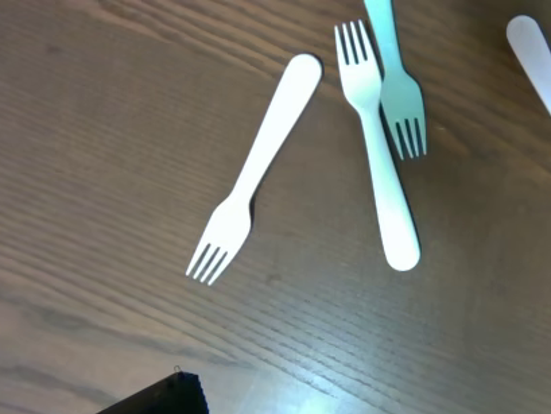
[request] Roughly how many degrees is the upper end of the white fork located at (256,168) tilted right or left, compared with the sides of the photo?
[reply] 26 degrees right
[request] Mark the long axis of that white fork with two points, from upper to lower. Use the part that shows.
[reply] (311,55) and (201,281)
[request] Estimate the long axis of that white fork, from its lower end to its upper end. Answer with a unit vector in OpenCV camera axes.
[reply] [0.43, -0.90, -0.03]
